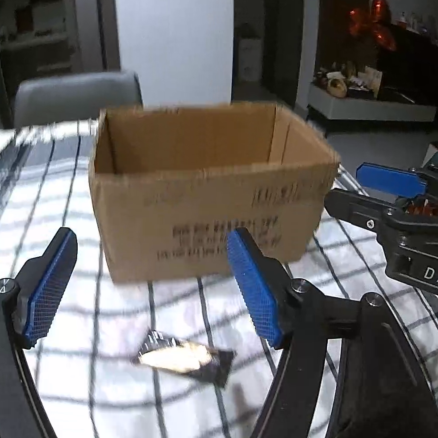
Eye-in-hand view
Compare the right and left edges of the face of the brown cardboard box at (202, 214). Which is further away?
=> Right.
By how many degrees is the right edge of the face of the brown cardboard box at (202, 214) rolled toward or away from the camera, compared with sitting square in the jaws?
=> Away by 2 deg.
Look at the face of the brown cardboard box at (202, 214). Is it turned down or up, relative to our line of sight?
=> Down.
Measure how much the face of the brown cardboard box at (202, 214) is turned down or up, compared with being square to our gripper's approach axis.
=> Down by 17 deg.
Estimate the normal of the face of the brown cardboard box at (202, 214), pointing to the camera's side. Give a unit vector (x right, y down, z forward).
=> [0.23, 0.70, -0.67]
